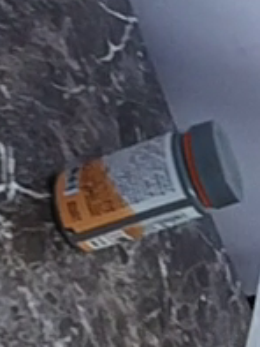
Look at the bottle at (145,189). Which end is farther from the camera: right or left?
left

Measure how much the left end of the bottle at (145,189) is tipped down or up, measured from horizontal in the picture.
20 deg down

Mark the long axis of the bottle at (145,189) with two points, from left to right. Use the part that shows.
(56,222) and (234,157)

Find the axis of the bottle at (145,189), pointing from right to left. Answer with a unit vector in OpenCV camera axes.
(-0.88, 0.33, 0.33)

